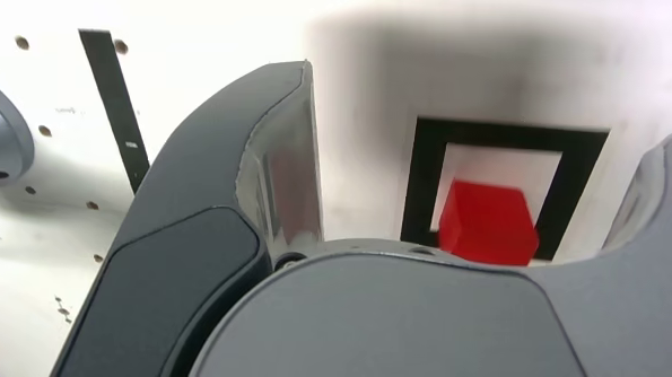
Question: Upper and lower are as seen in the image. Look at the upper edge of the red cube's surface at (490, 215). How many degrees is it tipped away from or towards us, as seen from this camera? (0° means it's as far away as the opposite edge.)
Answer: 46° away.

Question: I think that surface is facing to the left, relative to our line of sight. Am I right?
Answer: No.

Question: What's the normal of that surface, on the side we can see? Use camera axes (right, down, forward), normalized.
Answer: (0.08, -0.72, -0.69)

